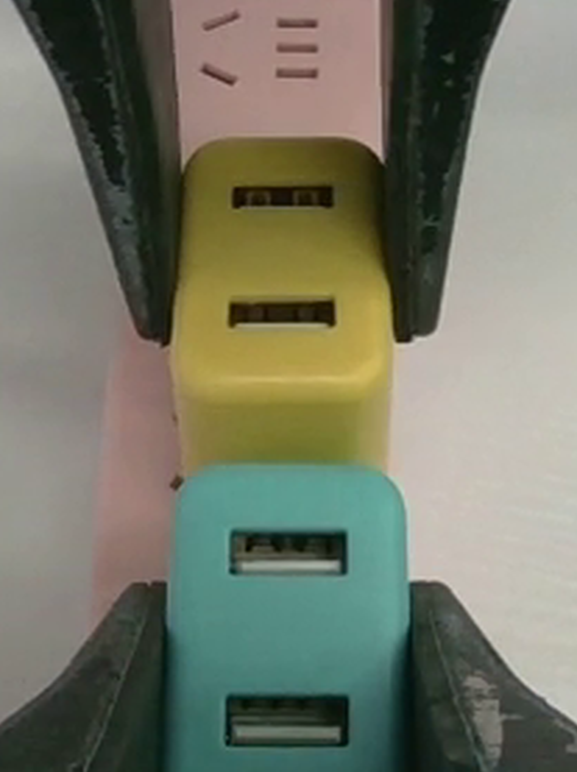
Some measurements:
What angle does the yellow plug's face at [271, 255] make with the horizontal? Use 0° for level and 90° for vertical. 5°.
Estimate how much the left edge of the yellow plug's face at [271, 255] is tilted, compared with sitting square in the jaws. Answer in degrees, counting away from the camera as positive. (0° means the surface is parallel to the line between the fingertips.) 0
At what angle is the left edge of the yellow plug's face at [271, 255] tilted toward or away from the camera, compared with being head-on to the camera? 2° away.
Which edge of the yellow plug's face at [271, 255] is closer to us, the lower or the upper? Lower.
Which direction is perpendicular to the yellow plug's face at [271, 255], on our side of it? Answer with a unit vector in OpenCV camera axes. (-0.02, -0.51, -0.86)
